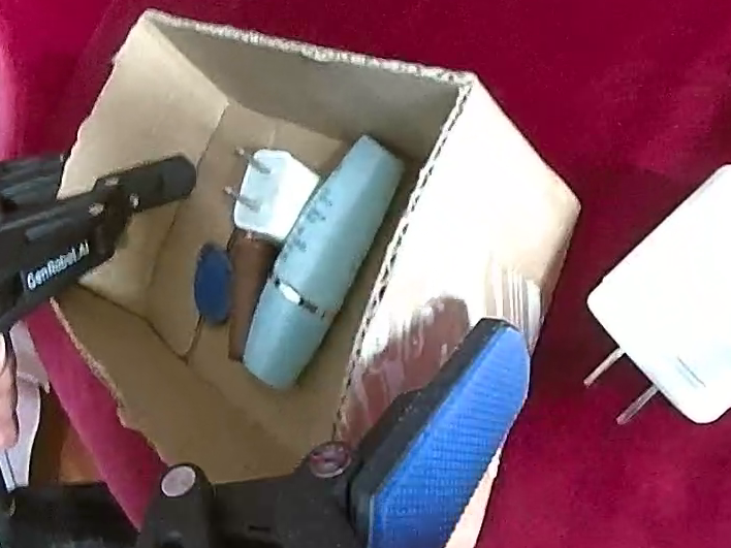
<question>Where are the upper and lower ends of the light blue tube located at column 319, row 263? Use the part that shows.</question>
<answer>column 383, row 146 and column 267, row 383</answer>
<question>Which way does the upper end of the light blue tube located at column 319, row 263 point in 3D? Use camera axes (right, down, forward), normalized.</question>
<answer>[0.49, -0.86, -0.11]</answer>
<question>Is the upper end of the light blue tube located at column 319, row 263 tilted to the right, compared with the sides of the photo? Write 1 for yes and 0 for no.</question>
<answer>1</answer>
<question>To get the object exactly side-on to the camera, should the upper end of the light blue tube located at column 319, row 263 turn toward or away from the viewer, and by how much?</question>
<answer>turn it away from the viewer by 8 degrees</answer>
